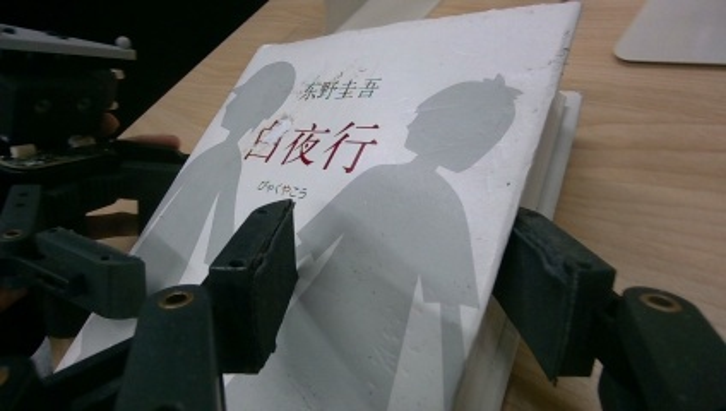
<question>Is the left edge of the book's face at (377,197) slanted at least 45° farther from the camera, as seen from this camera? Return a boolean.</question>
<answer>false</answer>
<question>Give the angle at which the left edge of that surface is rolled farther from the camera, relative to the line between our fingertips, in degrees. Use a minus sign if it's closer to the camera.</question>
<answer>28</answer>
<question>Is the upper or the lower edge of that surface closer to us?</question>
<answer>the lower edge</answer>
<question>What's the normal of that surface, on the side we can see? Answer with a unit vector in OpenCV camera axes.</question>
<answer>[-0.46, -0.46, -0.76]</answer>
